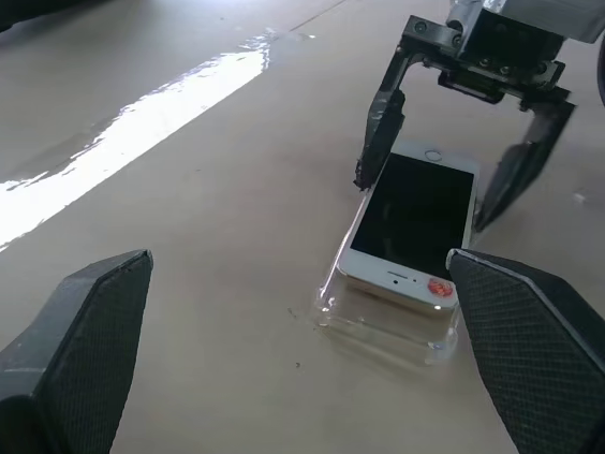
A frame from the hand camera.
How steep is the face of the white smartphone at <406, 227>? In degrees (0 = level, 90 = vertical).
3 degrees
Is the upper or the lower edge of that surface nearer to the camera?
Lower
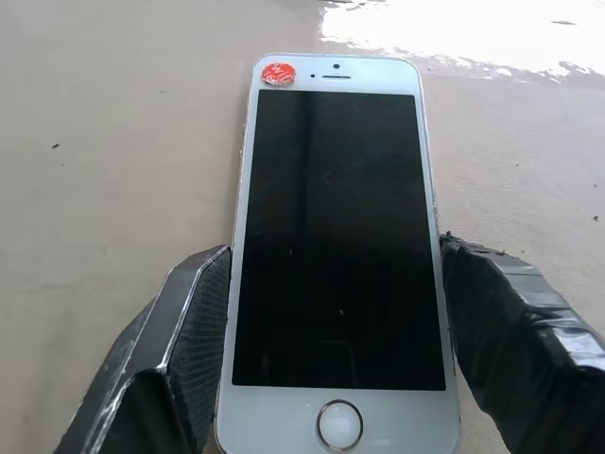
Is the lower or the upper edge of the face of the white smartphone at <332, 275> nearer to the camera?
Lower
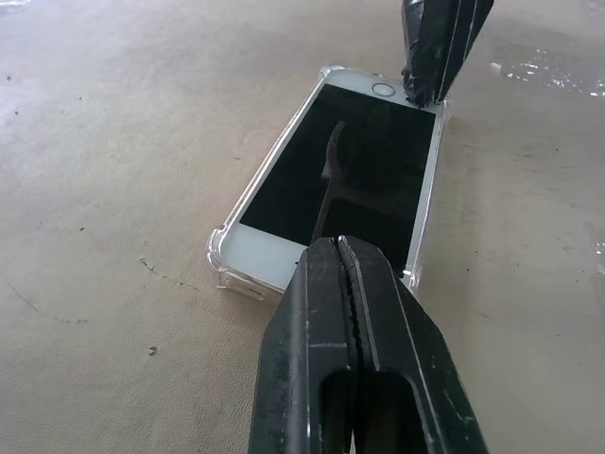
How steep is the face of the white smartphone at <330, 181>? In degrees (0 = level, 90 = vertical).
1 degree
